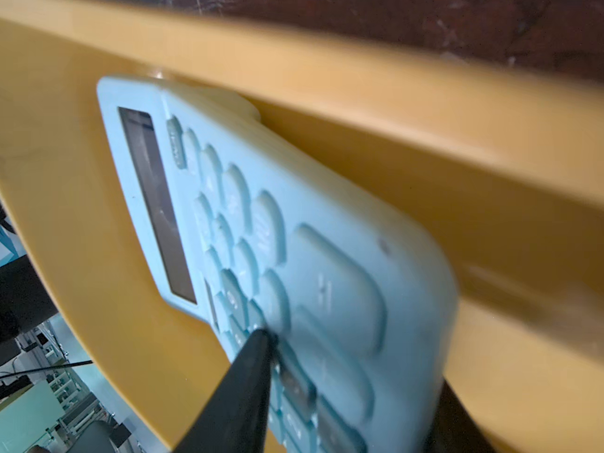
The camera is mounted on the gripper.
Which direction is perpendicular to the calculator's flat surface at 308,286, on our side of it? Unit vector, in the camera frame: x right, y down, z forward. x=-0.75, y=0.28, z=-0.60
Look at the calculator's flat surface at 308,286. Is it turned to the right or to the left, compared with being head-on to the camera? To the left
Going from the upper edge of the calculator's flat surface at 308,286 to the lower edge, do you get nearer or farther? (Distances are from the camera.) Farther
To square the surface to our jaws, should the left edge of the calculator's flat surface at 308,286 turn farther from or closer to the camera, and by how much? Turn it closer to the camera by 43 degrees
